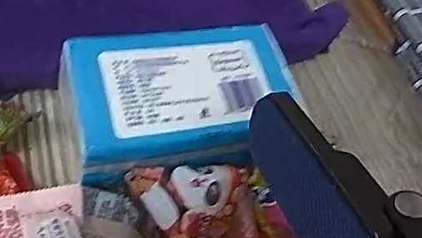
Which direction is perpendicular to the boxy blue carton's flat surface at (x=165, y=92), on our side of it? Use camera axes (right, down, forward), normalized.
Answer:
[0.31, -0.51, -0.80]
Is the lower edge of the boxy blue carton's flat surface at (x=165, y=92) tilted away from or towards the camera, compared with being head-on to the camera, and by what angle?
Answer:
Towards by 34°.
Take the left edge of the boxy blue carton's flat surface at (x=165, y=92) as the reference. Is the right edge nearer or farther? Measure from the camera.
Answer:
Farther.
